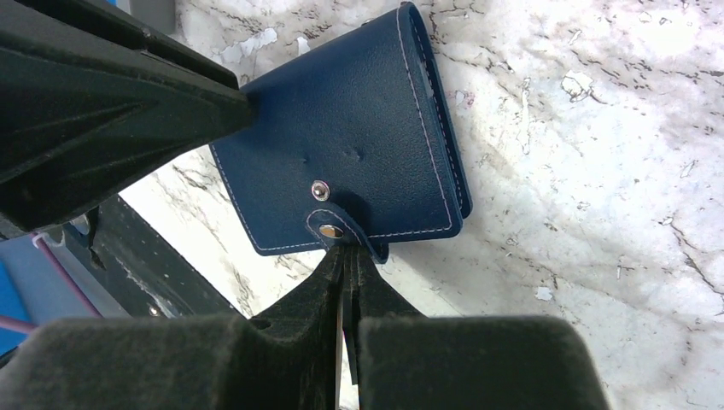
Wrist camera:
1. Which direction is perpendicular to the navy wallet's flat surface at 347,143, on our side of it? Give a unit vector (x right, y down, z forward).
x=-0.45, y=0.34, z=-0.82
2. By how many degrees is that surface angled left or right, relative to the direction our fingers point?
30 degrees left
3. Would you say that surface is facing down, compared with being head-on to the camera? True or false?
true
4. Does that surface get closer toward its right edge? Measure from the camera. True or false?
true
